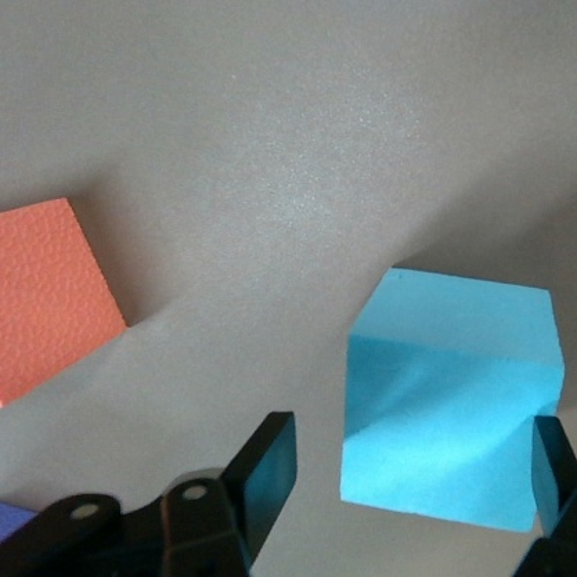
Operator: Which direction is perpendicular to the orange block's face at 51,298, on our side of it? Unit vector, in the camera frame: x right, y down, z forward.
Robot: x=0.86, y=-0.21, z=-0.46
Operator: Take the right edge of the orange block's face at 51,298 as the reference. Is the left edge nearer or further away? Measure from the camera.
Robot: nearer
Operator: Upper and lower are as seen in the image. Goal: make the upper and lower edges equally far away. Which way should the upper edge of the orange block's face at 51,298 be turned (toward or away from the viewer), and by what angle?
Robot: turn it toward the viewer by 15 degrees
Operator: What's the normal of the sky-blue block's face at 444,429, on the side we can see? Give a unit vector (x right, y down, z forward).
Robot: x=-0.36, y=0.33, z=-0.87
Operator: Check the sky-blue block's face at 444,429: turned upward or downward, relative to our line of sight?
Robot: downward
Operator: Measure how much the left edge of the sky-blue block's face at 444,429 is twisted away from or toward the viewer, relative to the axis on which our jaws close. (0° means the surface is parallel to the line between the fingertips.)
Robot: away from the viewer by 6 degrees
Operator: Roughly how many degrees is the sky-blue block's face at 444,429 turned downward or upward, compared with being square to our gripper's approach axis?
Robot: downward by 10 degrees
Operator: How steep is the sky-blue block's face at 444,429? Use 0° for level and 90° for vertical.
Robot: 2 degrees
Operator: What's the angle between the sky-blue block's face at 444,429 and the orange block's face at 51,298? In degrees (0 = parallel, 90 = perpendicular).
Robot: 89 degrees
